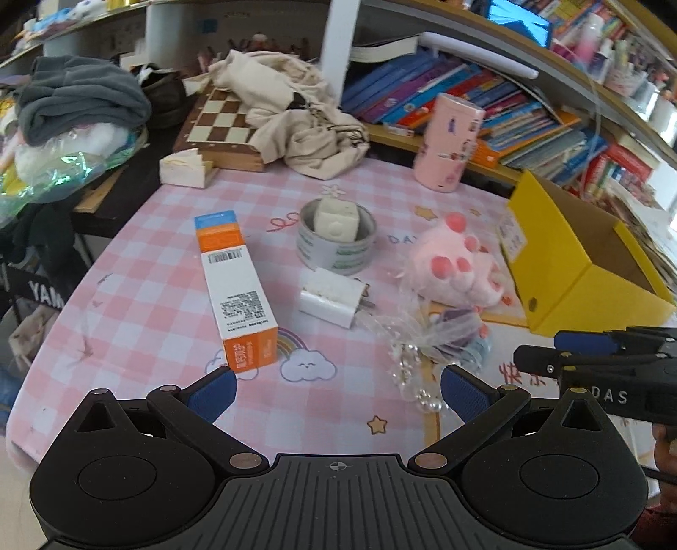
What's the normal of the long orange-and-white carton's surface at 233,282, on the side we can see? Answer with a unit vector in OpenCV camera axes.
x=0.18, y=-0.69, z=-0.70
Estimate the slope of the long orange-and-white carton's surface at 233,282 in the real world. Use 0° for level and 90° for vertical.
0 degrees
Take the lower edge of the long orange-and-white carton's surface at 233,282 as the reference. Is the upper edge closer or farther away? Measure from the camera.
Farther away
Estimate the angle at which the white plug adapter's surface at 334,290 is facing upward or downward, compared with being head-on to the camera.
42 degrees upward
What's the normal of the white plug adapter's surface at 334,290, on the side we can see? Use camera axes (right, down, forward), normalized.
x=0.16, y=-0.69, z=-0.70
